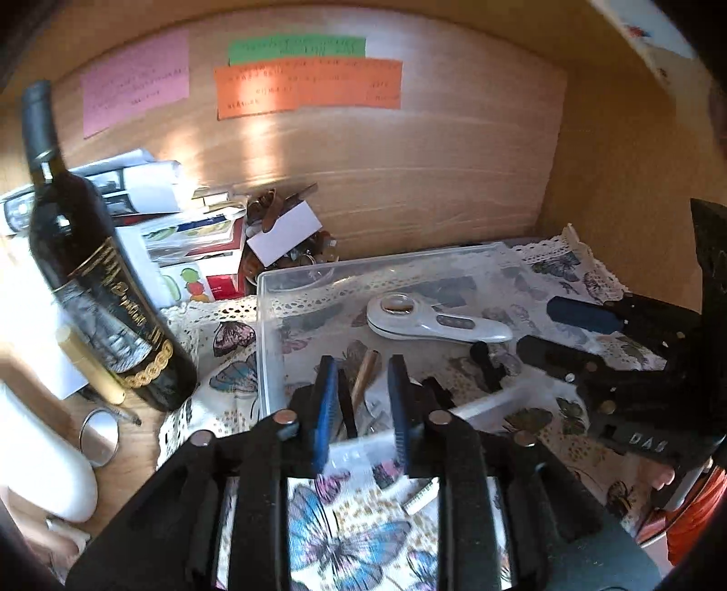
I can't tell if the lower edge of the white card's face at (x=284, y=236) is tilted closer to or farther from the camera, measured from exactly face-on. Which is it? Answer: Farther from the camera
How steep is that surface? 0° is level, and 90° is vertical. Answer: 73 degrees
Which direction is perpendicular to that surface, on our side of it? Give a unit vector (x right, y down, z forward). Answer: (0.36, 0.40, -0.84)
